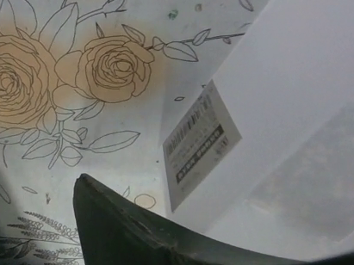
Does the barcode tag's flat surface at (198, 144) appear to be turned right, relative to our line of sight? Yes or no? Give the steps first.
Normal (right, down, forward): x=-0.83, y=-0.43, z=-0.35
Result: no
